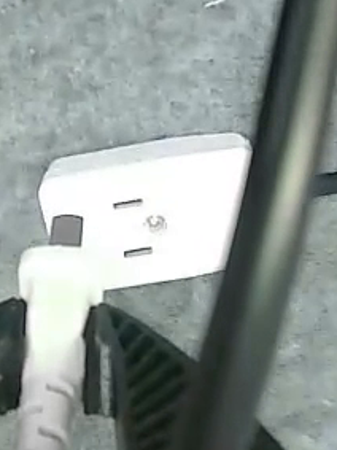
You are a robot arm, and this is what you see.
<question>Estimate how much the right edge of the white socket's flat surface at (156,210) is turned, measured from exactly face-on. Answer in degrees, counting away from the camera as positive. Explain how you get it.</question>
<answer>Normal (right, down, forward): x=0.05, y=0.41, z=-0.91
Result: 2</answer>
